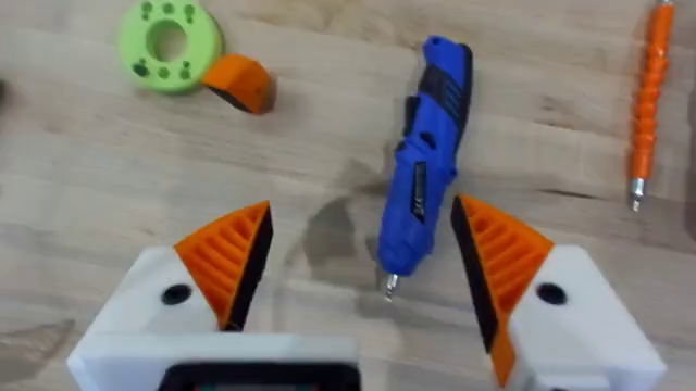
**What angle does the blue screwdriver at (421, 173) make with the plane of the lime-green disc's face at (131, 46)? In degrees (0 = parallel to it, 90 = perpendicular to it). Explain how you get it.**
Ends: upper (457, 39); lower (387, 300)
Axis, lower to upper (right, down, forward): [0.27, -0.96, 0.04]
Other normal: [-0.03, 0.00, -1.00]
Result: 3°

